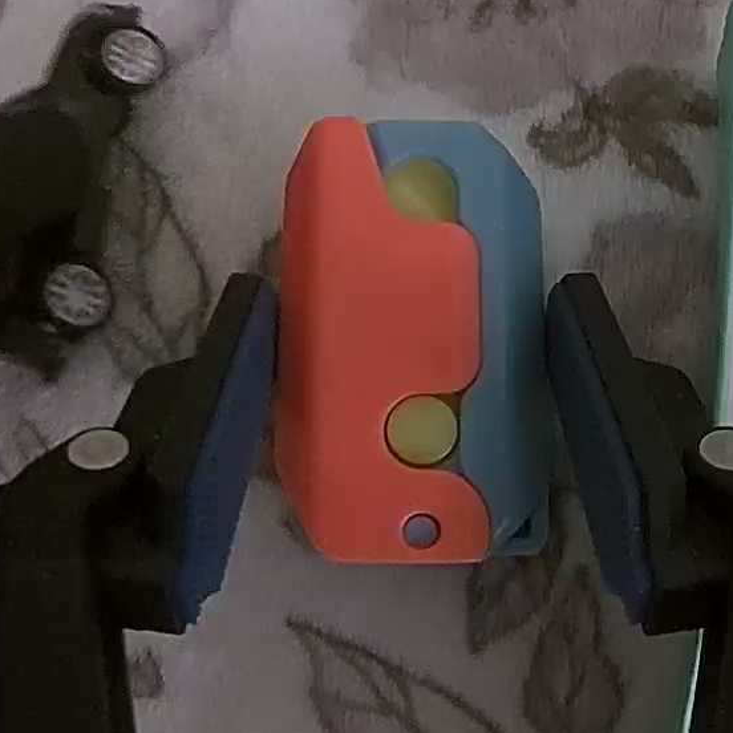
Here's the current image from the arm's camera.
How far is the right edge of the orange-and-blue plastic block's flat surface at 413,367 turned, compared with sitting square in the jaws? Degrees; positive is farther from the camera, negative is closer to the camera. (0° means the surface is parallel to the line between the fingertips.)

8

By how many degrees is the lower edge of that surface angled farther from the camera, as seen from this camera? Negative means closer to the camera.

-4

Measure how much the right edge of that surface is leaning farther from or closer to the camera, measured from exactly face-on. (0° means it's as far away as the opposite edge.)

Farther by 9 degrees

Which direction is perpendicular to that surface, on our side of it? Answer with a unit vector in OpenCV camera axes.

(0.10, -0.07, -0.99)

